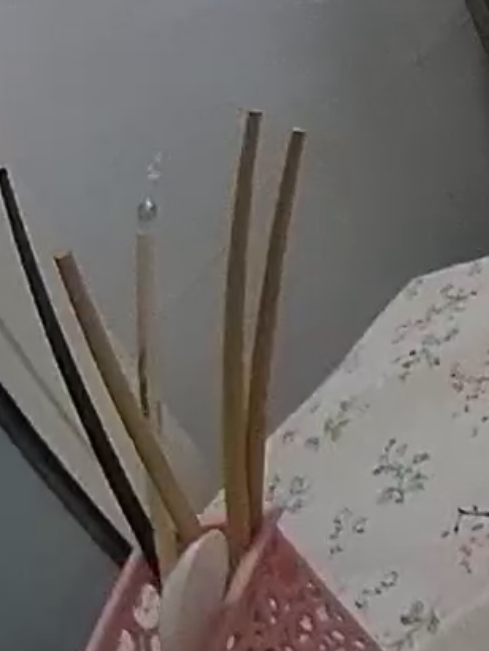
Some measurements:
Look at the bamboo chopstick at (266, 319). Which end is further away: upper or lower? the lower end
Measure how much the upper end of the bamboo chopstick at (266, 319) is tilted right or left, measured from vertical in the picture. right by 7 deg
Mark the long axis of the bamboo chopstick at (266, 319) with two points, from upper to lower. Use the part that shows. (299, 127) and (252, 513)
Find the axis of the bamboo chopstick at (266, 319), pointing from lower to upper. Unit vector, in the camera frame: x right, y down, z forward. x=0.07, y=-0.95, z=-0.31
